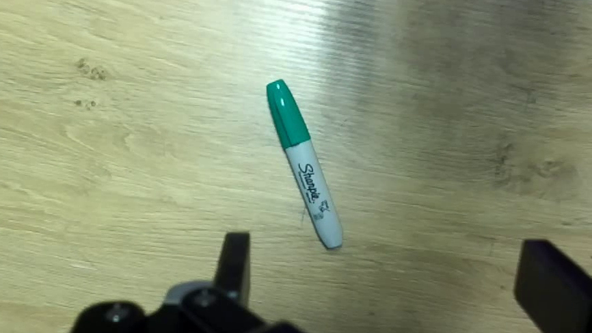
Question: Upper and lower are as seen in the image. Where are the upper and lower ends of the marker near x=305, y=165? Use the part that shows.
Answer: x=273, y=81 and x=336, y=247

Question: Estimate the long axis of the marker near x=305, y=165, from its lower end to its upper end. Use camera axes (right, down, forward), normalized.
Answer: (-0.35, -0.93, -0.07)

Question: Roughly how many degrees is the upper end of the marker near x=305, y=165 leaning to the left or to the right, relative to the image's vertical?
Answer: left by 21 deg

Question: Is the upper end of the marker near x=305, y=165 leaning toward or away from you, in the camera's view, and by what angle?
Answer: toward by 4 deg

